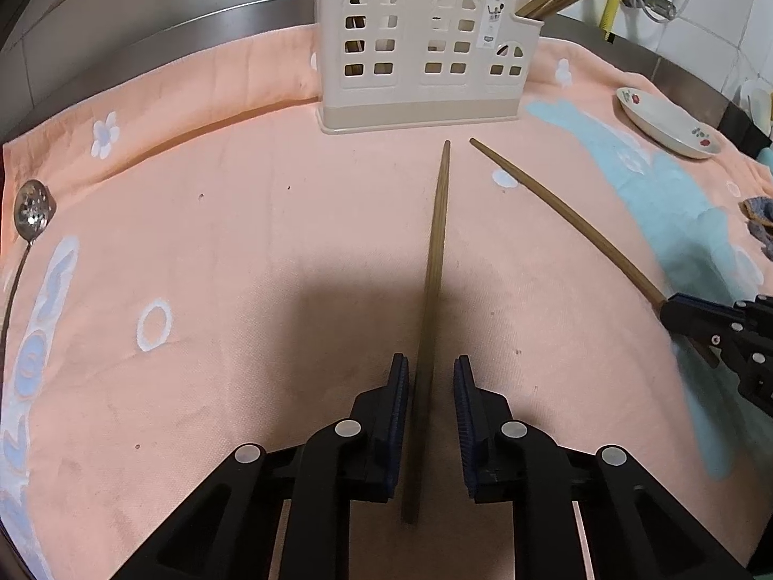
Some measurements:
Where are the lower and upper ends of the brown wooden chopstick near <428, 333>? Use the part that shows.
<409, 524> and <446, 140>
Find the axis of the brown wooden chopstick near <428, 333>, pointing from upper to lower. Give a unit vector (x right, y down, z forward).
(-0.16, 0.80, -0.58)
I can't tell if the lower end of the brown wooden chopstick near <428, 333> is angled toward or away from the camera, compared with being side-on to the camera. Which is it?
toward the camera
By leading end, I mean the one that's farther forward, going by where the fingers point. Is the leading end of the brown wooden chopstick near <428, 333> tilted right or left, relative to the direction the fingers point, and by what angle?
right by 6°
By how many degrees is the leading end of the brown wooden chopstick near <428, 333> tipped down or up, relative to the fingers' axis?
up by 37°
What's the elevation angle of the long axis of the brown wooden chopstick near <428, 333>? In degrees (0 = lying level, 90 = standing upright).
0°
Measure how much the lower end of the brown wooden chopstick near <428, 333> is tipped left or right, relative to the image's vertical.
left by 6°
